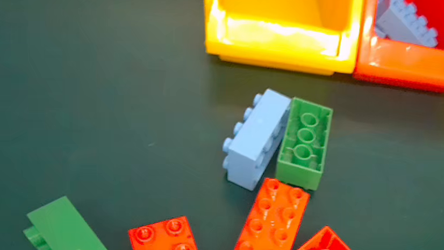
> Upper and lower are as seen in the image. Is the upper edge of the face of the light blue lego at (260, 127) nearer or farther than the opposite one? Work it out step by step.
Normal (right, down, forward): x=0.04, y=-0.66, z=-0.75
Result: farther
